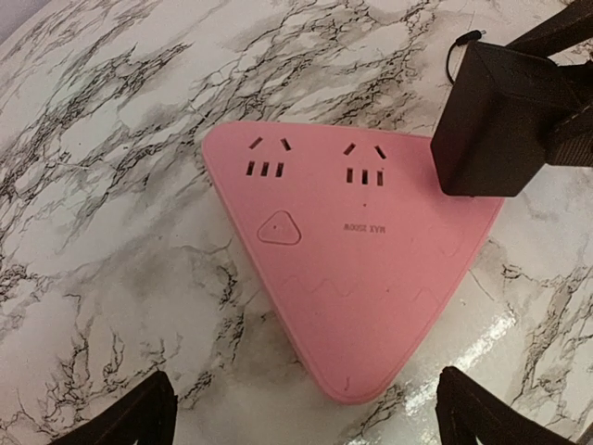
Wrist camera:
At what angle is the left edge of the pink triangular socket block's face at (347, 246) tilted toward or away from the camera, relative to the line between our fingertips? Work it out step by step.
Normal (right, down, forward): x=-0.07, y=-0.43, z=-0.90
Line between the fingertips: x=1.00, y=-0.02, z=-0.03
Result: 2 degrees away
